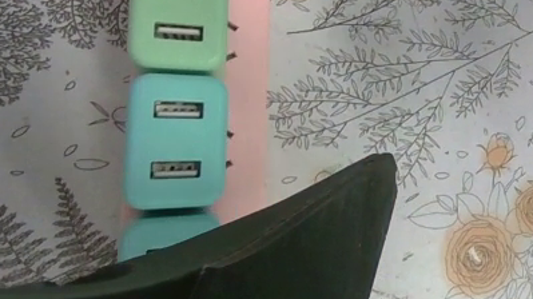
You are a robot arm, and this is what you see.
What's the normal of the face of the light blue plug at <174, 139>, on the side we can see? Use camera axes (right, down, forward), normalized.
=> [0.13, -0.06, -0.99]
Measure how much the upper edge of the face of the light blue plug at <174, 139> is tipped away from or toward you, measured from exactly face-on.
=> Away from me by 4°
